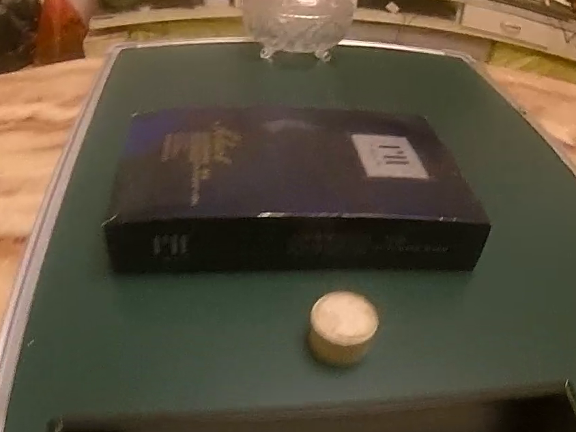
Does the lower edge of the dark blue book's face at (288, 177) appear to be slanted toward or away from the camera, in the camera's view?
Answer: toward the camera
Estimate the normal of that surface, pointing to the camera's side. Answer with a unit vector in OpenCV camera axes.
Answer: [0.07, -0.78, -0.62]
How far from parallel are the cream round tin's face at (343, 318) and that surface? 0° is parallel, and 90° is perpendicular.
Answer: 2 degrees
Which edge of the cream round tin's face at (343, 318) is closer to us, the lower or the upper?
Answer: the lower edge
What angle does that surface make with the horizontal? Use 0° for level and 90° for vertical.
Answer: 2 degrees
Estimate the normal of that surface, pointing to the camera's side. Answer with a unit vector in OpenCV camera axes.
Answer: [0.06, -0.76, -0.64]
